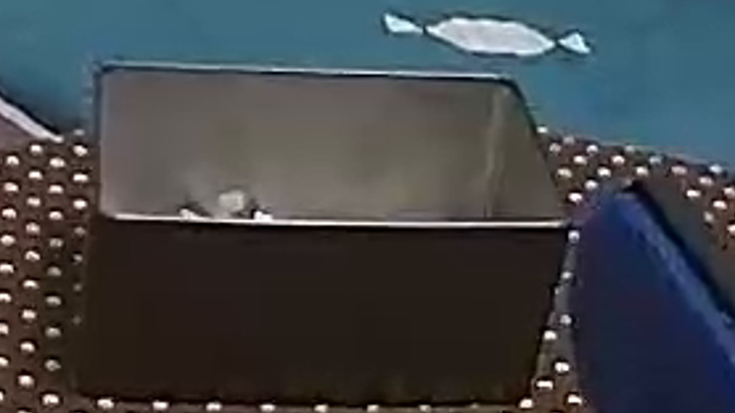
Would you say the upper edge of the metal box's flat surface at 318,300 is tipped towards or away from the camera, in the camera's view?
Towards the camera.
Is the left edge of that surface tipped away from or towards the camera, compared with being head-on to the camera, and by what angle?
Towards the camera by 8 degrees.
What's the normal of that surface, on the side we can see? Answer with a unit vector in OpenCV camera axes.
(0.14, 0.54, -0.83)
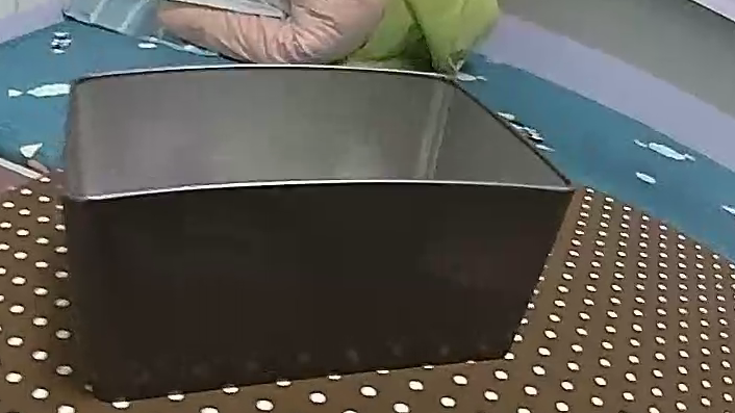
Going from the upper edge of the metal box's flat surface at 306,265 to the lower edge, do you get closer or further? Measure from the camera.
Further.
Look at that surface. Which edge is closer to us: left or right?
The left edge.
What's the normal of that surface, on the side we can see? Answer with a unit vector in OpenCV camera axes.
(0.33, 0.52, -0.79)
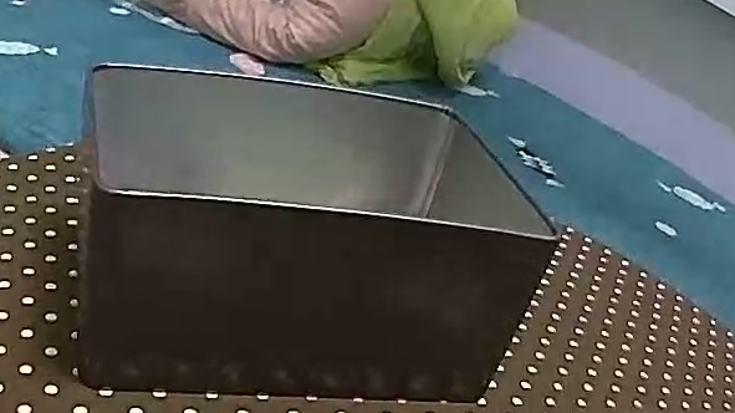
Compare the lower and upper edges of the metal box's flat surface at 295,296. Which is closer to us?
The upper edge.
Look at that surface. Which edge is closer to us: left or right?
The left edge.
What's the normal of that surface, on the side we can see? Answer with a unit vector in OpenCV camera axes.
(0.29, 0.52, -0.80)
